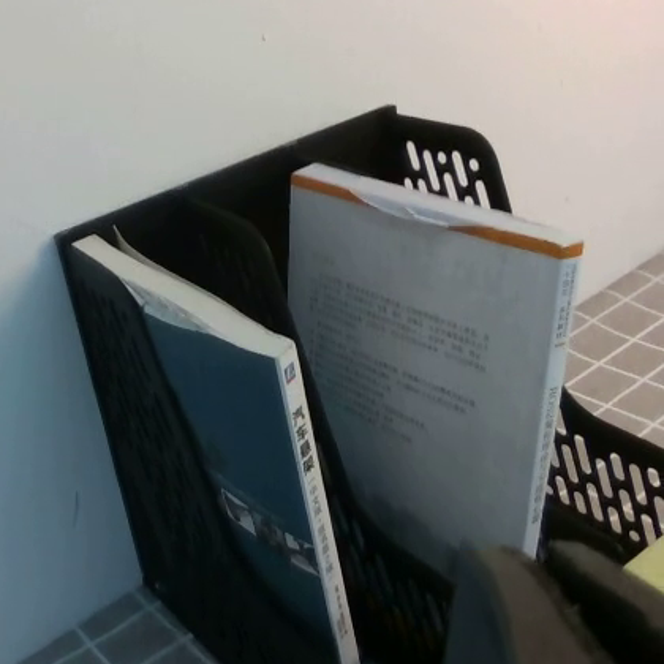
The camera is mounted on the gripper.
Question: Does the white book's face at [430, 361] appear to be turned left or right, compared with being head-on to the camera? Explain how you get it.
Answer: Normal (right, down, forward): [-0.76, 0.33, -0.56]
Result: Left.

